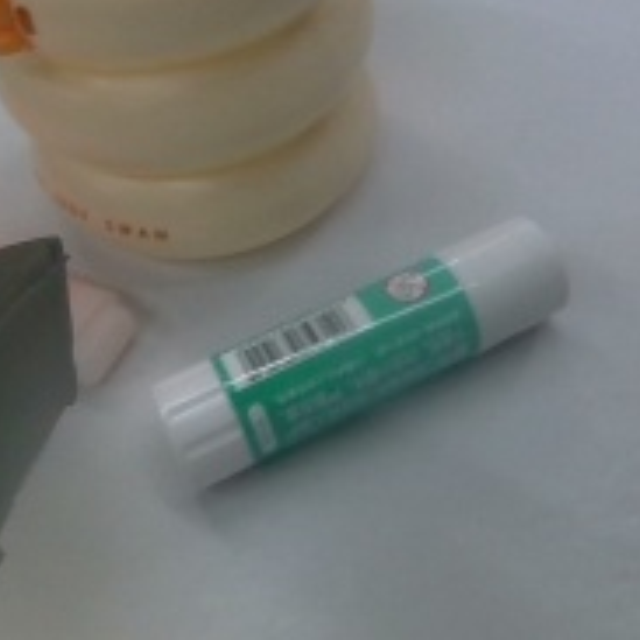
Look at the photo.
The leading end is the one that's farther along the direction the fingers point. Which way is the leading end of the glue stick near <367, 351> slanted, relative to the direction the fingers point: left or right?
right
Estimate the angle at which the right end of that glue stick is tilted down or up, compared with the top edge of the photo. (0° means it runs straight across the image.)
up by 26°
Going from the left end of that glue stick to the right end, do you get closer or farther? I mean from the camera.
farther
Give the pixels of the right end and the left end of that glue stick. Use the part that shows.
<563, 256> and <168, 446>
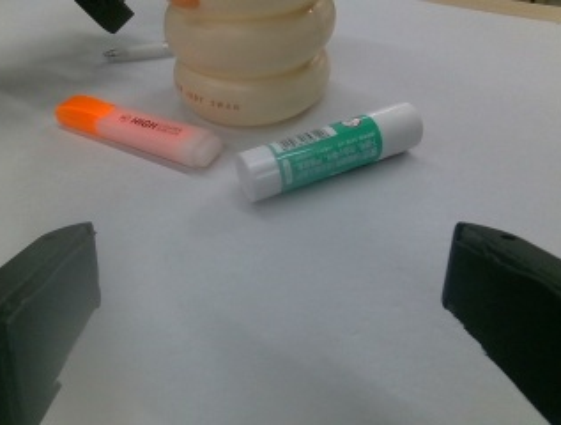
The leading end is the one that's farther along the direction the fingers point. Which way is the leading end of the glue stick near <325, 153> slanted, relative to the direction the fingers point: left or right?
right
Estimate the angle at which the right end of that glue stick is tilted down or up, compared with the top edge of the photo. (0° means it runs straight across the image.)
up by 17°
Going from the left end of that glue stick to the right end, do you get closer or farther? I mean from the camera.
farther
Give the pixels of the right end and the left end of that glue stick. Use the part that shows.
<421, 123> and <240, 180>
